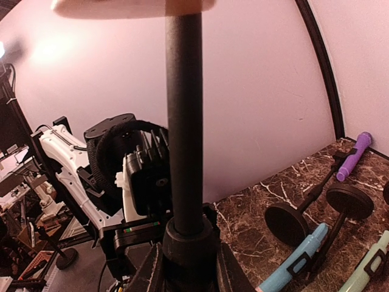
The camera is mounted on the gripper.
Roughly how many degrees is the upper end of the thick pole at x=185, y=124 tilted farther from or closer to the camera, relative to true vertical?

closer to the camera by 3 degrees

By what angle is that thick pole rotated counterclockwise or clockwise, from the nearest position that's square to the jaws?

0 degrees

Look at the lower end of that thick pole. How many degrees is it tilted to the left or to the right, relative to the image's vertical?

to the right by 1 degree

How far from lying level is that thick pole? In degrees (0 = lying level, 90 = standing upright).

66 degrees

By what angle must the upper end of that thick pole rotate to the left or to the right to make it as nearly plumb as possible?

turn it to the left by 24 degrees

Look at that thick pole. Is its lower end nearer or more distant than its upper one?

more distant

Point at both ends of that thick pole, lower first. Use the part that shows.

x=187, y=235 and x=183, y=13

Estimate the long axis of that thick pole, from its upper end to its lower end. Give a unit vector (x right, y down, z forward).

x=0.00, y=0.94, z=0.33

